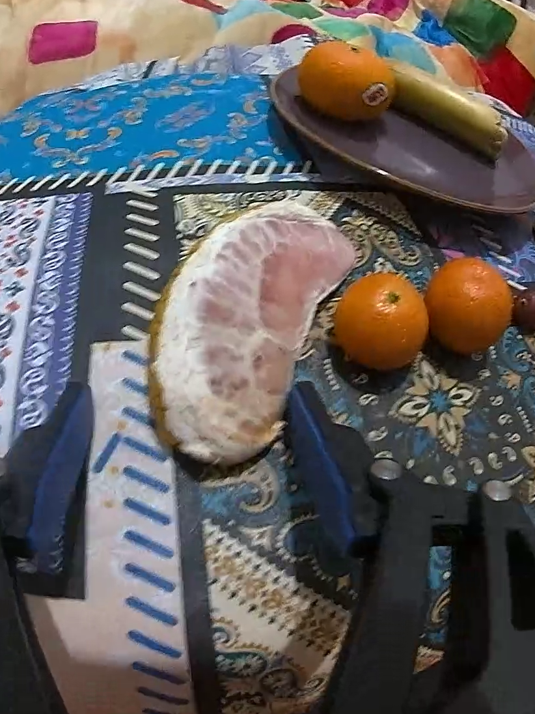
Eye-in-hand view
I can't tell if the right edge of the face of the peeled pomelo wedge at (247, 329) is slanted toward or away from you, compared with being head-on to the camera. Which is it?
Away from me.
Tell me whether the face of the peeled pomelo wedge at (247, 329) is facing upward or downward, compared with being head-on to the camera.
Upward.
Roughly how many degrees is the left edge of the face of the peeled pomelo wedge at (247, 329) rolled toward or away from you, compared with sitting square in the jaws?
Toward me by 18 degrees.
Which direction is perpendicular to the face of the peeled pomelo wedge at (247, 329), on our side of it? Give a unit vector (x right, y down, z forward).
(0.47, -0.30, -0.83)
